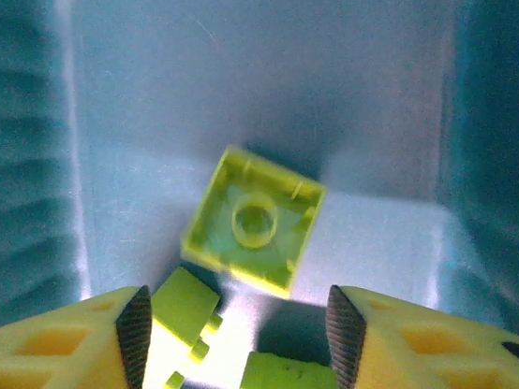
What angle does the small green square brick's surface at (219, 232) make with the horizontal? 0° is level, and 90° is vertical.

17 degrees

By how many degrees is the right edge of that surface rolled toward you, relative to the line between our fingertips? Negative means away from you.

7

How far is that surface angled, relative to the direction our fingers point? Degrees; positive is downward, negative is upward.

-34

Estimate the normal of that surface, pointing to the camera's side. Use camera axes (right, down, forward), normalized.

[-0.07, -0.06, -1.00]

